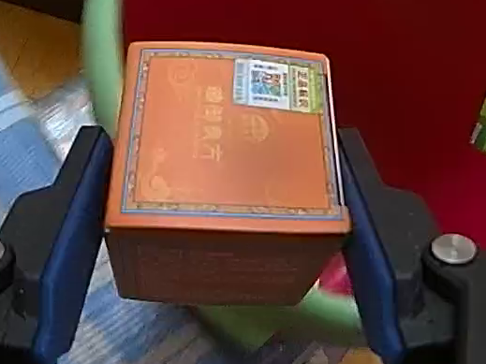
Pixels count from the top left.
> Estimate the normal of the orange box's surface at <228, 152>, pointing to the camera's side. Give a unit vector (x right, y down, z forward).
x=0.09, y=-0.45, z=-0.89
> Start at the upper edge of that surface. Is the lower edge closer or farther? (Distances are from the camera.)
Closer.
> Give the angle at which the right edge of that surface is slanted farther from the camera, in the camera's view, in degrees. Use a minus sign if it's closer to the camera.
5
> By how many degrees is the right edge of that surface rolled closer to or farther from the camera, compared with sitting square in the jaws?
3° farther.
